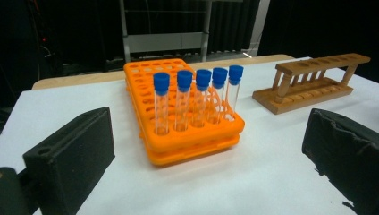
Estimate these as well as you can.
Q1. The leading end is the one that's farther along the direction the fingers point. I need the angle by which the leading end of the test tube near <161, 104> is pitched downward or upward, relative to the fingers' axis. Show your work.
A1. Ends: lower <161, 134>; upper <161, 72>
Axis, upper to lower (right, down, forward): [-0.07, 0.84, 0.55]
Fingers: [0.00, -0.32, 0.95]
Result: 75° downward.

